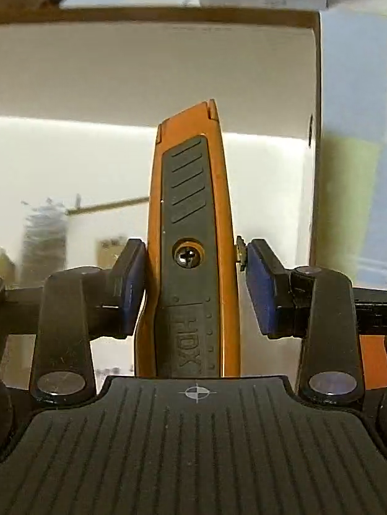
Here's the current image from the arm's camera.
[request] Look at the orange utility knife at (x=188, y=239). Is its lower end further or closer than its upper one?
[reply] Closer.
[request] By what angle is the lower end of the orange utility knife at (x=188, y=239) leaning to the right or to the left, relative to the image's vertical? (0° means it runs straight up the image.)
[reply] 0 degrees.
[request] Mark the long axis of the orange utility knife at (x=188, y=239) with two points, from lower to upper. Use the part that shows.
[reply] (x=188, y=379) and (x=188, y=99)
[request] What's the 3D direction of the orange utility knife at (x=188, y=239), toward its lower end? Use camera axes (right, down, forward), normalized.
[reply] x=0.01, y=0.84, z=-0.54
